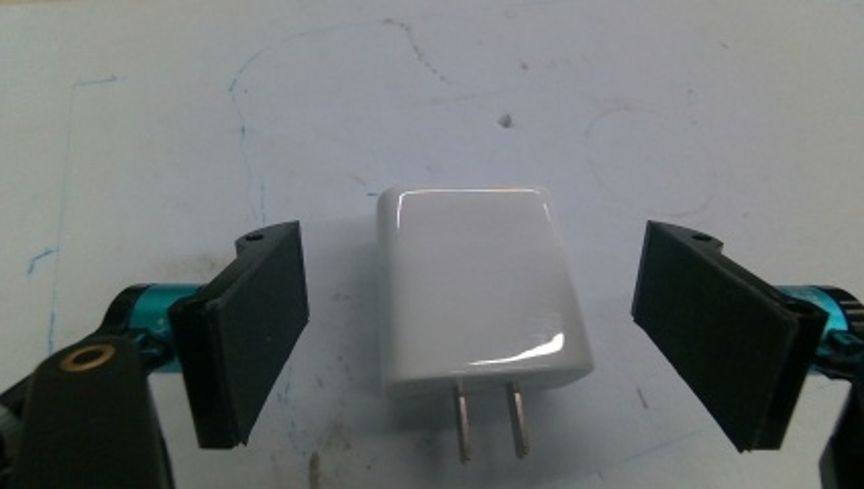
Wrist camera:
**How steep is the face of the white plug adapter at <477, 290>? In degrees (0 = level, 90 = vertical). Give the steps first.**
Normal (right, down, forward): (0.11, -0.47, -0.88)
Up: (0.10, -0.48, -0.87)
Result: 1°

